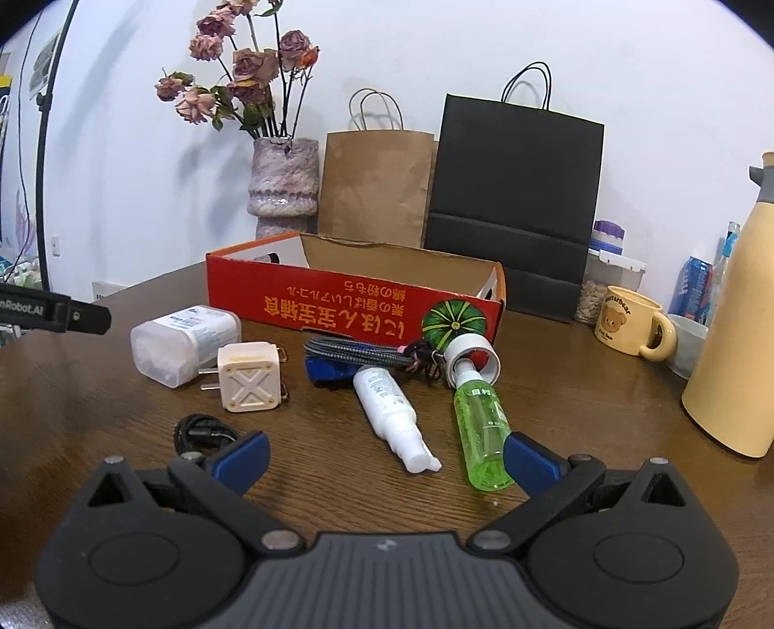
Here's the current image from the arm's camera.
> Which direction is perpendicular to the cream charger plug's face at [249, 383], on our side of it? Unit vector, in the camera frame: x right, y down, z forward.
(0.36, 0.29, -0.88)
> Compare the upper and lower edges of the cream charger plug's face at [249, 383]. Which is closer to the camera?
The upper edge
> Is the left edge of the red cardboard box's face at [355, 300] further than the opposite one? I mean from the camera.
Yes
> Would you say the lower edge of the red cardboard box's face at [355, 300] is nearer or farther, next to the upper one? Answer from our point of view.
Farther
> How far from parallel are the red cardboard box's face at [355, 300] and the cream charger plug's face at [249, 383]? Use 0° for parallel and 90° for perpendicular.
38 deg
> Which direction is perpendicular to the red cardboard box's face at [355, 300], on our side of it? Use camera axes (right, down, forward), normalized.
(-0.28, 0.34, -0.90)
